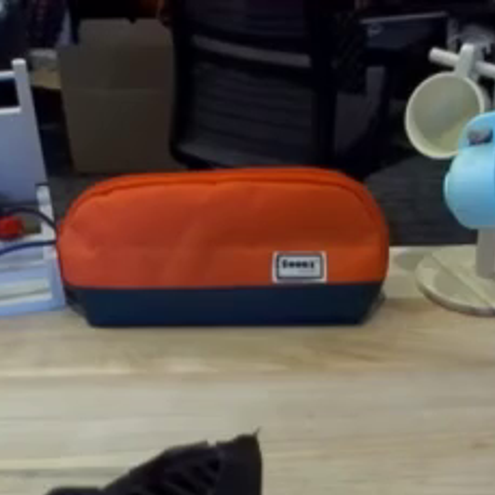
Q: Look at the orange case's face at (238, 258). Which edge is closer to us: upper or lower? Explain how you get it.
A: Normal (right, down, forward): x=0.02, y=0.15, z=-0.99
Result: the upper edge
